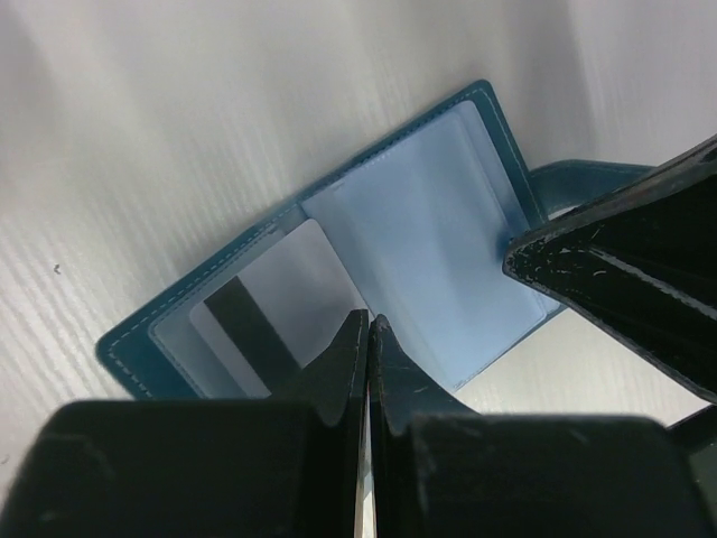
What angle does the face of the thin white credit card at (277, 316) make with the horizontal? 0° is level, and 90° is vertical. 8°
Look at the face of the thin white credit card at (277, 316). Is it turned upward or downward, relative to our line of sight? down
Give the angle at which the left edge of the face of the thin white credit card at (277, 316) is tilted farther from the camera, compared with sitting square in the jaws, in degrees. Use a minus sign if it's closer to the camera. -19
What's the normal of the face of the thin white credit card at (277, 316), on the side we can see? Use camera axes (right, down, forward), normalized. (0.29, 0.08, -0.95)
